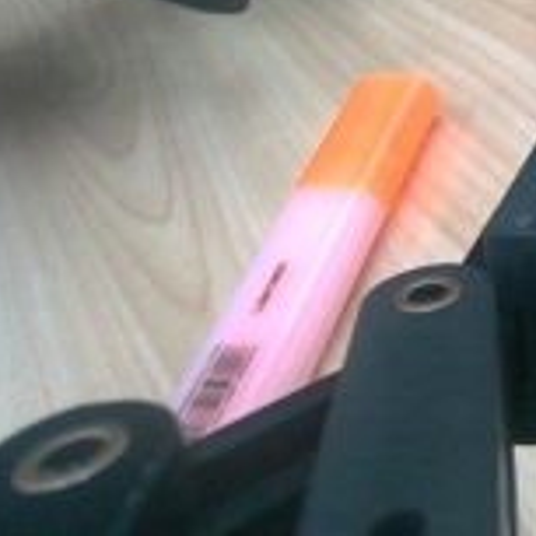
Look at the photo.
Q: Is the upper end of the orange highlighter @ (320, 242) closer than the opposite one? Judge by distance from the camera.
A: No.
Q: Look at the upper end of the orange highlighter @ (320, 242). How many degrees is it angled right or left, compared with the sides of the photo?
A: 28 degrees right.
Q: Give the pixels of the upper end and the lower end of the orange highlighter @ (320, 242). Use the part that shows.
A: (412, 71) and (213, 444)
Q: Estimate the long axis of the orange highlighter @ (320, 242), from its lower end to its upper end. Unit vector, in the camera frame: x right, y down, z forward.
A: (0.40, -0.85, 0.34)
